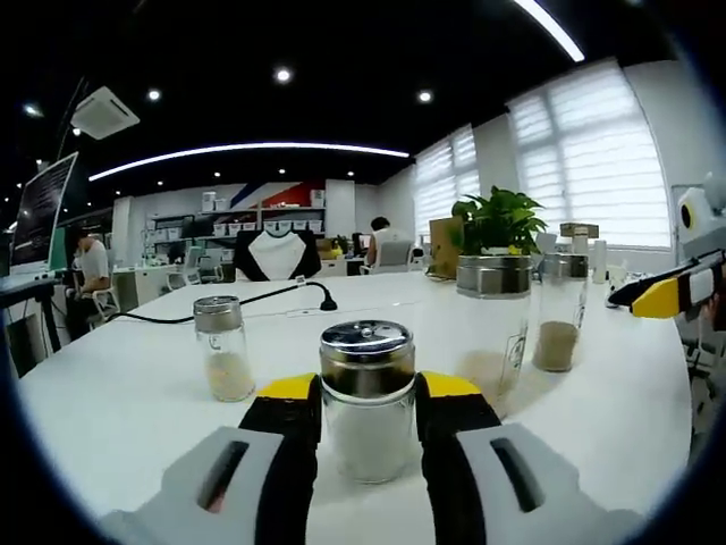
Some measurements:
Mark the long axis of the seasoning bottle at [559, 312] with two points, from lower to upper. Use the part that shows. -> [550, 371] and [560, 253]
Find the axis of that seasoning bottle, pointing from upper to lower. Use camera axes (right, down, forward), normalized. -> (0.07, 1.00, 0.06)
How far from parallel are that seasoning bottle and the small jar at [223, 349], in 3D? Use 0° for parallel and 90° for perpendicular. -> 4 degrees
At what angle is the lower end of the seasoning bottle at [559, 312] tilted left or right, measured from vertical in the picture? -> left by 5 degrees
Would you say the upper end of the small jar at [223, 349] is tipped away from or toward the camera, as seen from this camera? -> toward the camera
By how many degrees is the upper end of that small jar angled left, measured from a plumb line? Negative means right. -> -1
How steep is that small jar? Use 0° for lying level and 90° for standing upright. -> 89 degrees
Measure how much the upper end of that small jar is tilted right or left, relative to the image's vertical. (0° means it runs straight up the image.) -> left by 10 degrees
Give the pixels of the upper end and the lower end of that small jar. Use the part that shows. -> [216, 296] and [235, 401]
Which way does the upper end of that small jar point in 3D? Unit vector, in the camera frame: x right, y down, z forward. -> (-0.01, -1.00, -0.07)
